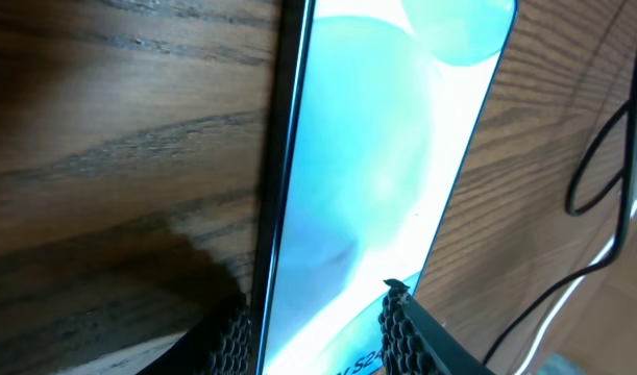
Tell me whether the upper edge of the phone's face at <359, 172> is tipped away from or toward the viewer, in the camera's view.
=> Toward
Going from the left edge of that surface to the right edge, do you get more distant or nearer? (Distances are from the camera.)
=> More distant
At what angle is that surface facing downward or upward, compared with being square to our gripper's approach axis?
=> Down by 2°
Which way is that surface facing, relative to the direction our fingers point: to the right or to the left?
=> Right
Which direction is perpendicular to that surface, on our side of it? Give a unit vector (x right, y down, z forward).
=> x=0.57, y=0.41, z=-0.72
